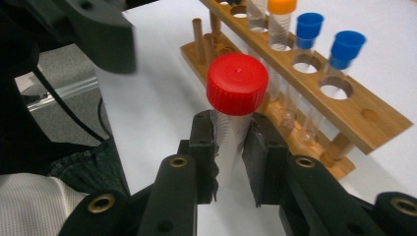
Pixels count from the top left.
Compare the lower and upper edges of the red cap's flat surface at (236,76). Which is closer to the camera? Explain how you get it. Normal (right, down, forward): x=0.02, y=-0.56, z=-0.83
Result: The lower edge
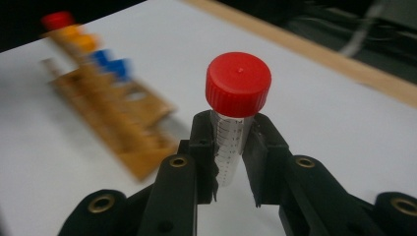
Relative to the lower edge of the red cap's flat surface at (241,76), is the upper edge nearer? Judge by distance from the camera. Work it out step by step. Normal (right, down, forward): x=-0.15, y=-0.49, z=-0.86
Result: No
